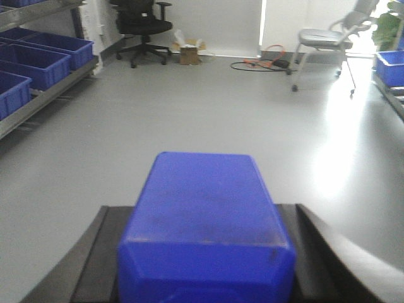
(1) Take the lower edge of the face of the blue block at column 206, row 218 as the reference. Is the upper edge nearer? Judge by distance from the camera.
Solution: no
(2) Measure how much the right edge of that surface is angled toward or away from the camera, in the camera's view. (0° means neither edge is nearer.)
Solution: away by 1 degree
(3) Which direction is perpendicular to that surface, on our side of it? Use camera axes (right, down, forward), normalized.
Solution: [0.00, -0.91, -0.42]
